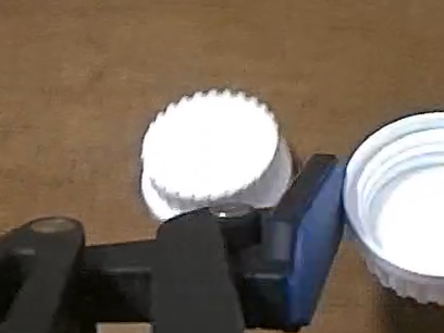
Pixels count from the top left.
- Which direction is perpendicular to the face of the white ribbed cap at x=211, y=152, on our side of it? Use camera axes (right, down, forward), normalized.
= x=-0.15, y=-0.63, z=-0.76
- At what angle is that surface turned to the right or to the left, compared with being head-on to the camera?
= 12 degrees left.
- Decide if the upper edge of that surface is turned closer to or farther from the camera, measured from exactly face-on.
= Farther.
